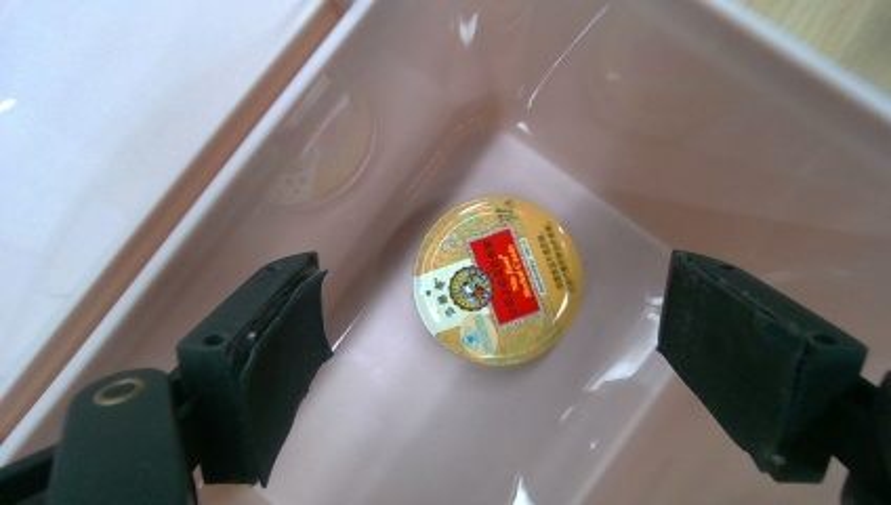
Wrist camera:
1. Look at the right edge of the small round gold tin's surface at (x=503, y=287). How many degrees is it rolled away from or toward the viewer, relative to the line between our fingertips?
Toward the viewer by 1°.
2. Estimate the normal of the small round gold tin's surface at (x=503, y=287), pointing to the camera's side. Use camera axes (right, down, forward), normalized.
[-0.01, -0.06, -1.00]
